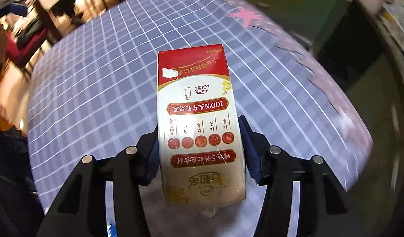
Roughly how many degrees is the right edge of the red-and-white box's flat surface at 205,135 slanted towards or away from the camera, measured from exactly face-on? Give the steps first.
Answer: Normal (right, down, forward): x=0.19, y=-0.26, z=-0.95
Result: 13 deg away from the camera.
